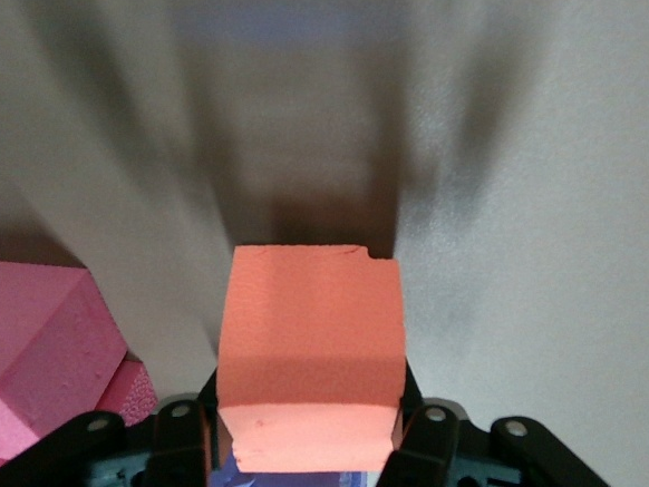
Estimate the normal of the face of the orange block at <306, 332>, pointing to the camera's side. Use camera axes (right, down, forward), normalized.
[-0.01, -0.59, -0.81]
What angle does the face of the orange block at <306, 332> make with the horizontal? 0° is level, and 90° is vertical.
78°
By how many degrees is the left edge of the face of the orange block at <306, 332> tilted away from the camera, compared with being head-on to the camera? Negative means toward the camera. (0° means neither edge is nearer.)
3
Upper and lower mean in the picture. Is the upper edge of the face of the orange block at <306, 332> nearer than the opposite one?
no
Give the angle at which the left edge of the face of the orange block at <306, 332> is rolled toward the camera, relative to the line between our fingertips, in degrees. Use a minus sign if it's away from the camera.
3
